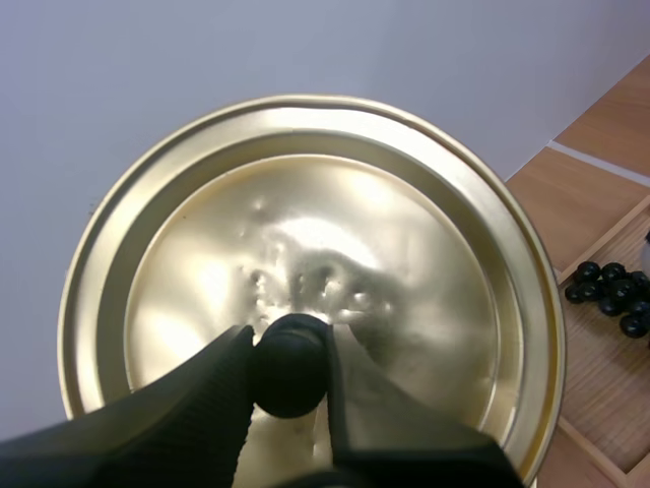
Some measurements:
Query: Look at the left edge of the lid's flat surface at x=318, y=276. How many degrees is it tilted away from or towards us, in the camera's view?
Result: Away by 8 degrees.
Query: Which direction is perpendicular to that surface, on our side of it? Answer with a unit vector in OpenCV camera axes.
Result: (-0.12, -0.02, -0.99)
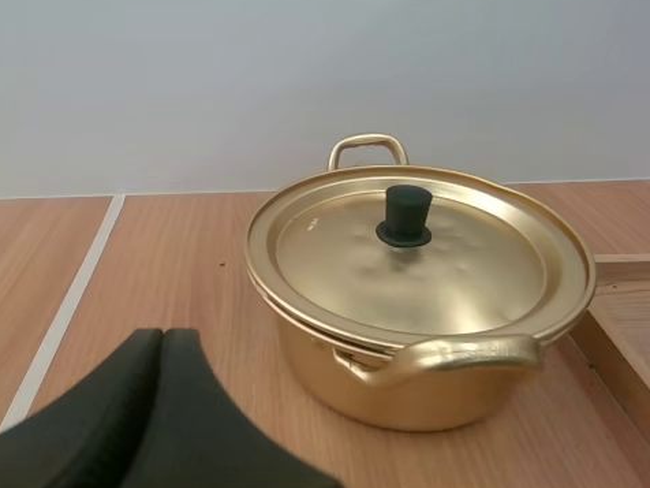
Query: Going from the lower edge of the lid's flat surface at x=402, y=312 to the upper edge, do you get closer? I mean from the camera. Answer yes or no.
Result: No.
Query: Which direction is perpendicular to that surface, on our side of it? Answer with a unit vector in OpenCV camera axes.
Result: (0.02, -0.83, -0.55)
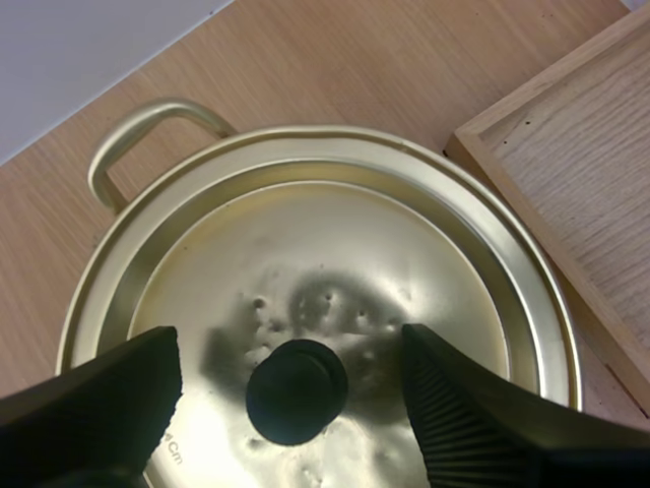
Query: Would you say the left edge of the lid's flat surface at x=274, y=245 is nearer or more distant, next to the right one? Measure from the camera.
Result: More distant.
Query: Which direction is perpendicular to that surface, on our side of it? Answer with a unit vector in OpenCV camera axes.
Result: (-0.12, -0.22, -0.97)
